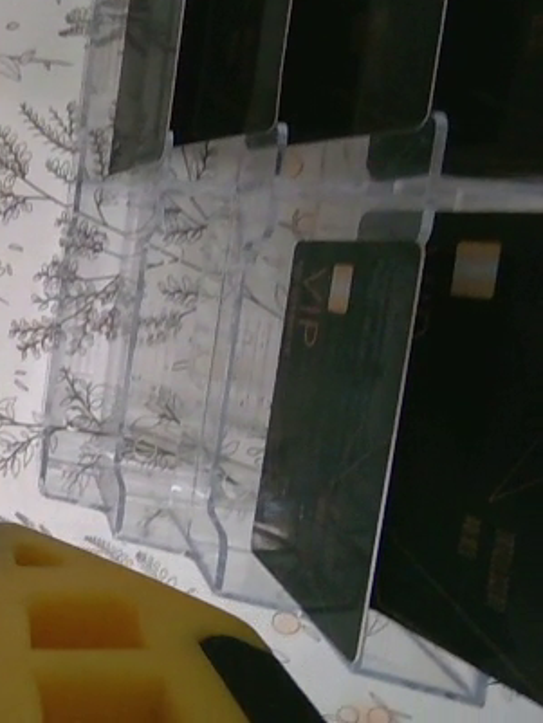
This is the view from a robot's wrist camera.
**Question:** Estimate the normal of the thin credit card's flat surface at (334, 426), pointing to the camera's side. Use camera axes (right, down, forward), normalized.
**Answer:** (-0.92, -0.10, -0.37)

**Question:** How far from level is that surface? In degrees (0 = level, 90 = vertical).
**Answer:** 78 deg.

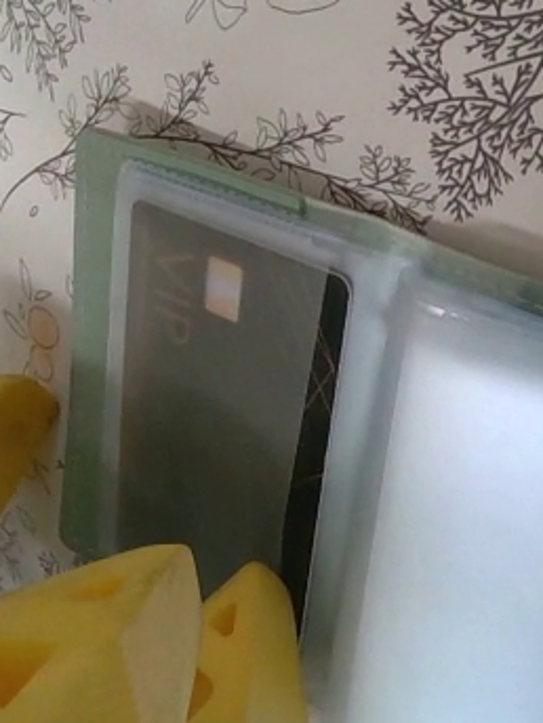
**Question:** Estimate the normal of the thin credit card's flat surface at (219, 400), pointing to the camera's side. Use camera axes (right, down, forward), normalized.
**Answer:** (-0.67, 0.25, -0.70)

